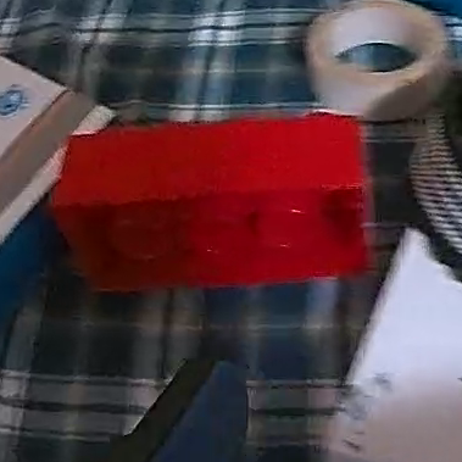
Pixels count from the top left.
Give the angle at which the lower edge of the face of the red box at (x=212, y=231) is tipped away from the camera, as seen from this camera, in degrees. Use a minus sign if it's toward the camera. 51
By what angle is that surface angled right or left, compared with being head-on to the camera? Left by 4 degrees
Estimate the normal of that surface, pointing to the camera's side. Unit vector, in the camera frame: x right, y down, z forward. x=-0.02, y=0.78, z=-0.63
